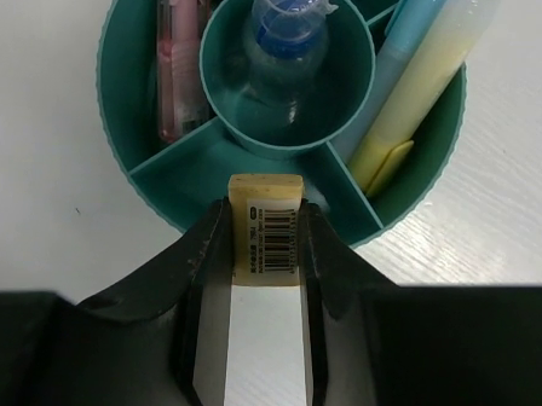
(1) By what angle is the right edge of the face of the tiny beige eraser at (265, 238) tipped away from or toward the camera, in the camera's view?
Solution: Toward by 5°
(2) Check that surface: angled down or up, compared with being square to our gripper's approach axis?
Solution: Up
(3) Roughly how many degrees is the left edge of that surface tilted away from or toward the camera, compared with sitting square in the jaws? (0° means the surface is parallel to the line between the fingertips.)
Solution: Away by 2°
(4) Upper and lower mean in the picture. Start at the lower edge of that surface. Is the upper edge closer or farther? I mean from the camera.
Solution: Closer
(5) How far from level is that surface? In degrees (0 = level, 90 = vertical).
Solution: 24°
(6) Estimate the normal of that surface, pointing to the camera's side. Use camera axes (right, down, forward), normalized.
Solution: [-0.07, 0.44, -0.90]
